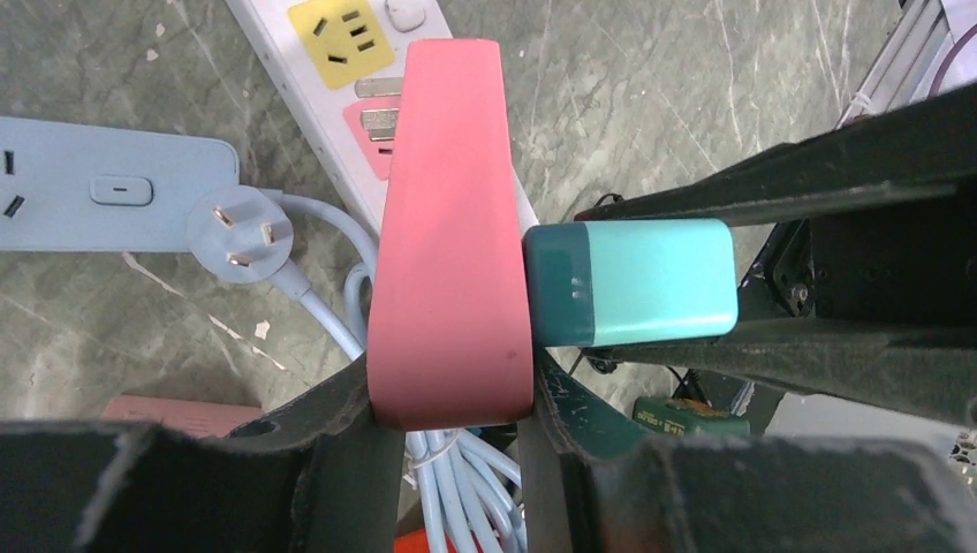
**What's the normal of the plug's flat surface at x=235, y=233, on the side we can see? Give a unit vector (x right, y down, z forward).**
[0.21, -0.01, -0.98]

